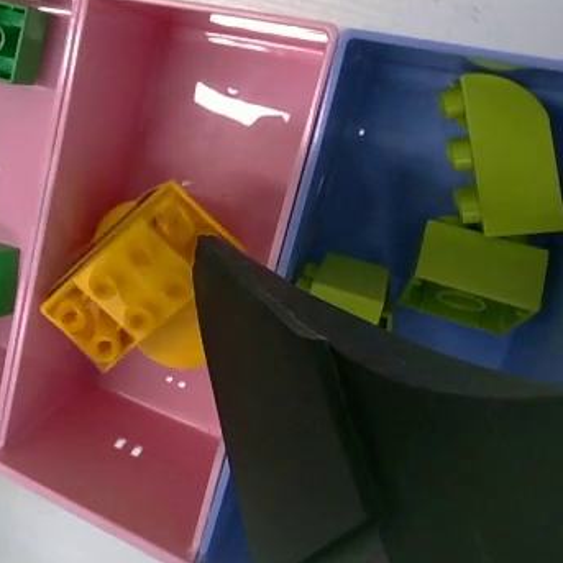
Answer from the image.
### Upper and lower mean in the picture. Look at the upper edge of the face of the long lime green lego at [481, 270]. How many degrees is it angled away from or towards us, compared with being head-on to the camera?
20 degrees away

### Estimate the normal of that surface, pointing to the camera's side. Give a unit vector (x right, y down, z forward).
[-0.01, -0.30, -0.95]

